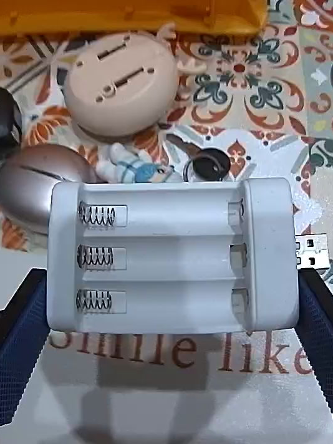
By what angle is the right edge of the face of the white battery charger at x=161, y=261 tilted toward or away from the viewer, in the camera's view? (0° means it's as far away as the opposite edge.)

0°.

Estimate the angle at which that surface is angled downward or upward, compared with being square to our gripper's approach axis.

Up by 32°.

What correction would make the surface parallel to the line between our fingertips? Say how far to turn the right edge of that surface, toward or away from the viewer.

Turn it toward the viewer by 1°.

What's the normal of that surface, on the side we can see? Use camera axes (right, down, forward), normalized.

(0.01, -0.18, -0.98)

